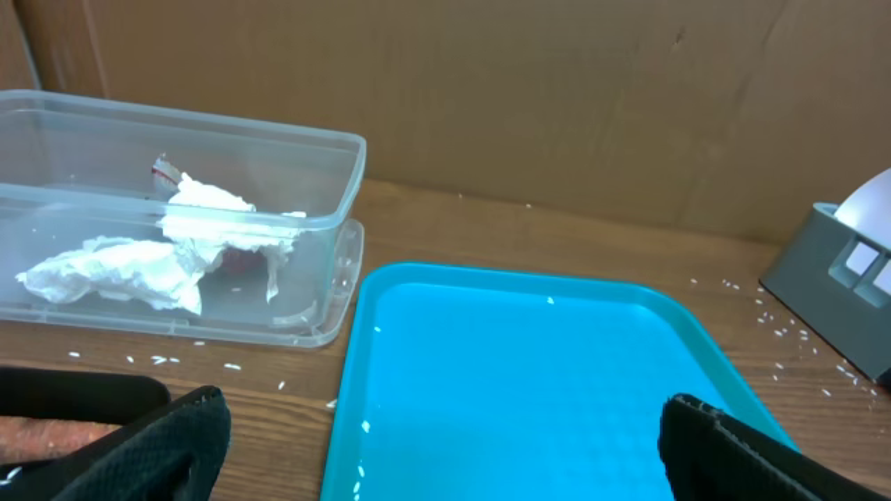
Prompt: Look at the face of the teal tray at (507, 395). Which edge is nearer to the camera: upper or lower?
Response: The lower edge

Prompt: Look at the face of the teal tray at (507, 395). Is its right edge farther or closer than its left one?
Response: Farther

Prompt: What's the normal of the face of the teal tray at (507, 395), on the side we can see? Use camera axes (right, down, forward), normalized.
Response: x=0.15, y=-0.85, z=-0.51

